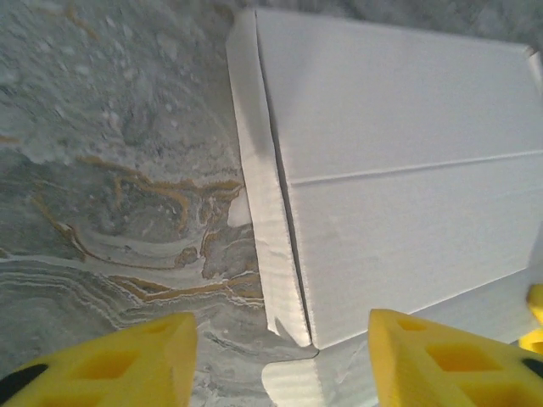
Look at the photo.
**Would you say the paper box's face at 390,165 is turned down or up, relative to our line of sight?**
up

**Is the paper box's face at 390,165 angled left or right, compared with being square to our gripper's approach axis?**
right

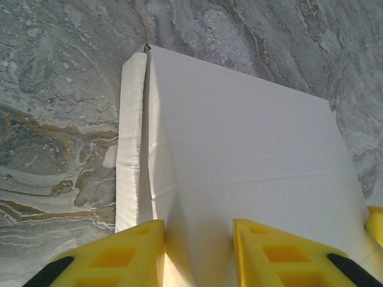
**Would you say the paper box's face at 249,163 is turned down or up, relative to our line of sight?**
up

